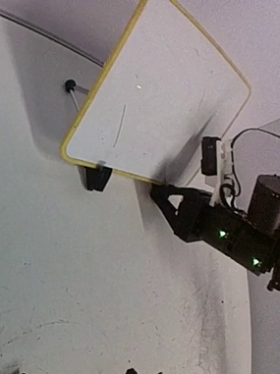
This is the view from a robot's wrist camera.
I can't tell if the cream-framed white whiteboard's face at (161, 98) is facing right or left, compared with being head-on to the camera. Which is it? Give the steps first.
Normal (right, down, forward): [0.57, 0.65, -0.49]
Result: Right
